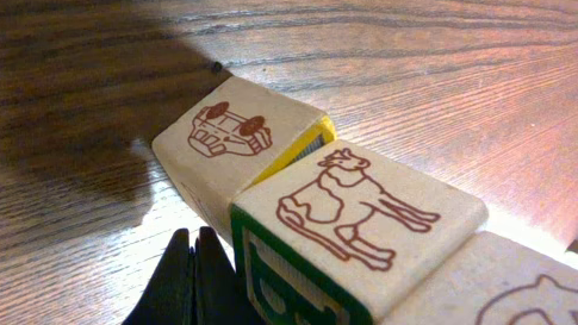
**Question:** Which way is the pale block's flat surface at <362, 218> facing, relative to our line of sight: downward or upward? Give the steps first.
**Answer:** Normal (right, down, forward): [0.02, -0.78, -0.63]
Result: Upward

